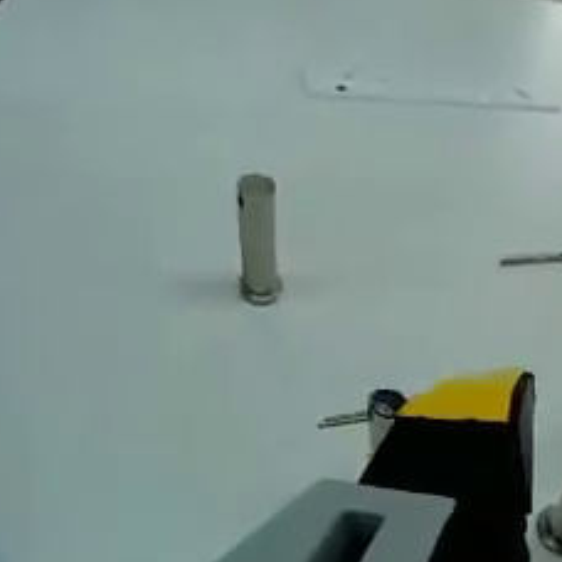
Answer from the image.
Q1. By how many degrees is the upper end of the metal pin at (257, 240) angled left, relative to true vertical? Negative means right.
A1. 0

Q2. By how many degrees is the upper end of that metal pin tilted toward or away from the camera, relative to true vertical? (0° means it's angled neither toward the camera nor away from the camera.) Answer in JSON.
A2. {"direction": "away", "degrees": 1}

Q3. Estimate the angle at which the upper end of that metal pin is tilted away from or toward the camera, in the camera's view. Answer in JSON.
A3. {"direction": "toward", "degrees": 40}

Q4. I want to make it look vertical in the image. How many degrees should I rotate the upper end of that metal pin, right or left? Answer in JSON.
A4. {"turn": "right", "degrees": 3}

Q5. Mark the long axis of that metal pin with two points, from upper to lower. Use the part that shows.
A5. (256, 175) and (262, 304)

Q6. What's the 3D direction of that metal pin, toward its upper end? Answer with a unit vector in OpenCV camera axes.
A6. (-0.01, -0.73, -0.69)

